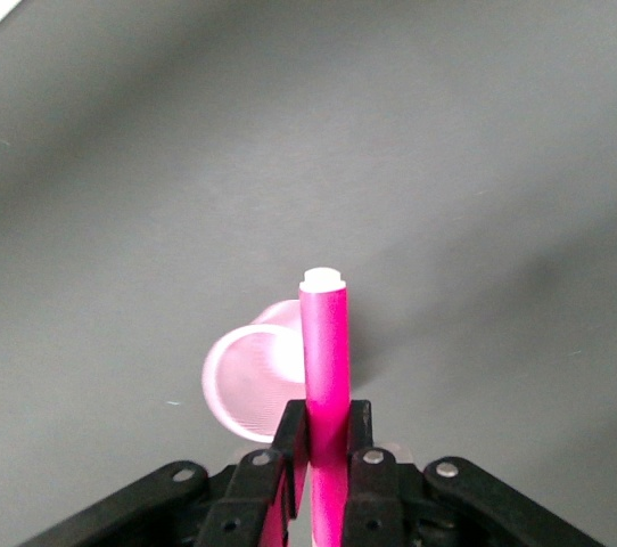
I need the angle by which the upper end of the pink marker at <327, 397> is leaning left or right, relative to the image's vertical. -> 1° left
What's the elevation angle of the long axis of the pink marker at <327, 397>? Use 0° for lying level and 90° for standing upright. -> 4°
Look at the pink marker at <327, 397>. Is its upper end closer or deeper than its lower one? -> Closer
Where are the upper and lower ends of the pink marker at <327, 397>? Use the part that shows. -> <326, 268> and <330, 546>
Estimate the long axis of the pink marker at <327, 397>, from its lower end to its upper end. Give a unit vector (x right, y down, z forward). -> (-0.02, -1.00, -0.07)
